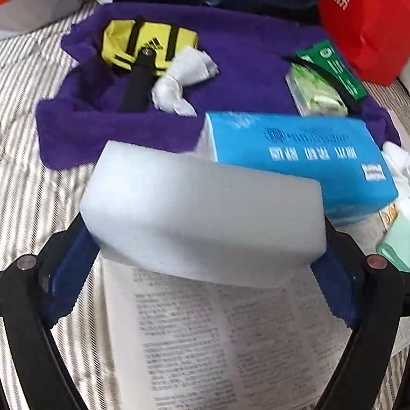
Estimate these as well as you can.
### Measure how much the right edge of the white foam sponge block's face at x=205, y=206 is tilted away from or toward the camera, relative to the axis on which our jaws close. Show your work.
Normal (right, down, forward): [0.12, -0.36, -0.92]
Line between the fingertips: [1.00, 0.00, 0.03]
Result: 5 degrees away

